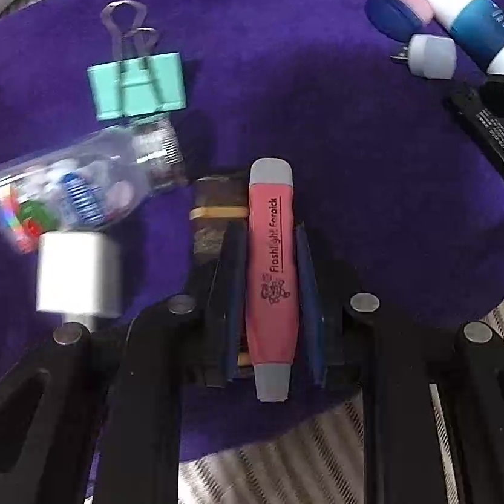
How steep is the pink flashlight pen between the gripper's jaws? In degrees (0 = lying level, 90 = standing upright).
3°.
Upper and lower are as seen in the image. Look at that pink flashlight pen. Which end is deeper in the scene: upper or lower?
The upper end.
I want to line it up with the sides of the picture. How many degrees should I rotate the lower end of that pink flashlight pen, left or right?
Turn it 1° left.
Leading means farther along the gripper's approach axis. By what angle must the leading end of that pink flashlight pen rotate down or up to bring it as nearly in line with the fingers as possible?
Turn it 43° down.
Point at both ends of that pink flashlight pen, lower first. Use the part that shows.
[273, 401] and [271, 158]
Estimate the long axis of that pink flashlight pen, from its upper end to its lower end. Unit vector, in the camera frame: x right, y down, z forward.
[-0.01, 0.97, -0.24]
